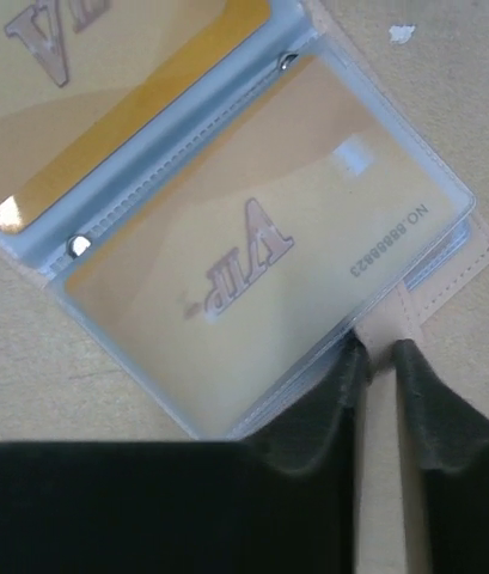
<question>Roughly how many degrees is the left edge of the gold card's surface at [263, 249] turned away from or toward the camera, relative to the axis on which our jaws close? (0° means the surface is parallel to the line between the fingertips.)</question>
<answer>toward the camera by 5 degrees</answer>
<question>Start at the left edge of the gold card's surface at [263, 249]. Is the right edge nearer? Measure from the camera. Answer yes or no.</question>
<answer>yes</answer>
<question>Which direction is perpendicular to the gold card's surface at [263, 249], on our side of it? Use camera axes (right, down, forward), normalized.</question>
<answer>(-0.18, 0.08, -0.98)</answer>
